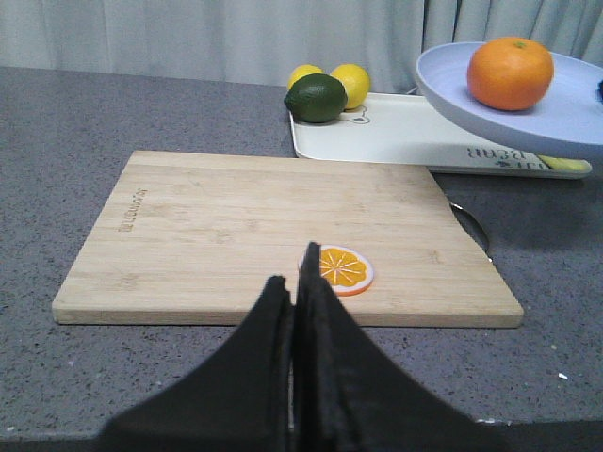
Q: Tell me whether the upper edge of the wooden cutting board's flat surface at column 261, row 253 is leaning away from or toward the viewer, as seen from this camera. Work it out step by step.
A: Normal (right, down, forward): [0.09, -0.82, -0.56]
Result: away
